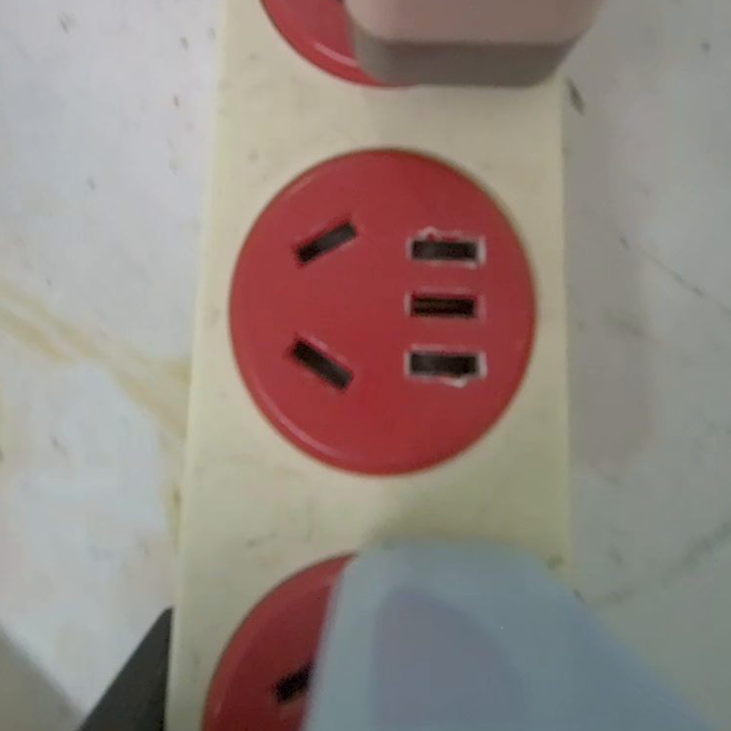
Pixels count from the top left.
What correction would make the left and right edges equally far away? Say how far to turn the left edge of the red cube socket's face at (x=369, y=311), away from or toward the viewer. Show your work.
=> Normal (right, down, forward): [-0.01, -0.02, -1.00]
Result: 0°
